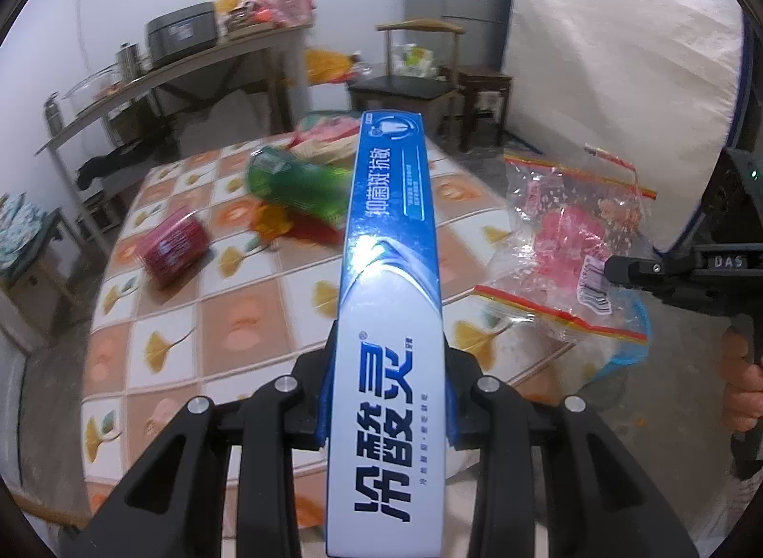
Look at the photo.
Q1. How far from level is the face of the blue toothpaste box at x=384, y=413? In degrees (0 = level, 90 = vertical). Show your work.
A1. Normal (right, down, forward): (0.01, -0.58, -0.81)
Up: (-0.04, -0.65, -0.76)
Result: 5°

